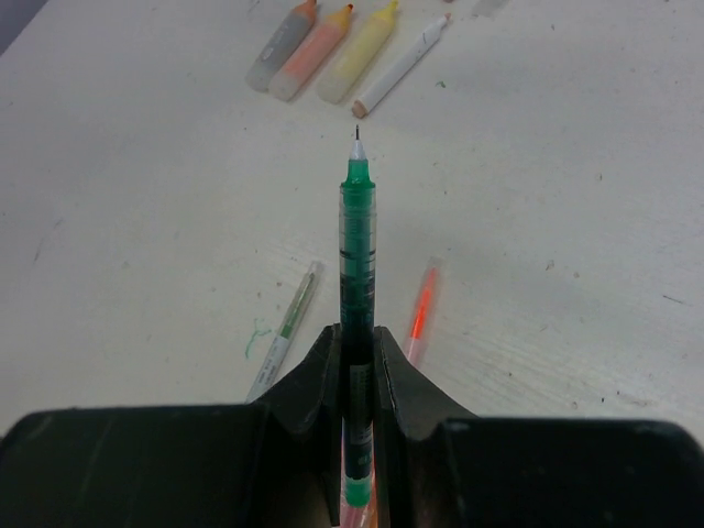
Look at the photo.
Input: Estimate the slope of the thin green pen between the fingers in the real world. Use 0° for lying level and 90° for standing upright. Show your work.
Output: Ends: upper <358, 127>; lower <358, 506>
Axis, lower to upper (right, down, forward): (0.00, -0.95, -0.32)
Up: (-0.27, -0.37, -0.89)
Result: 40°.
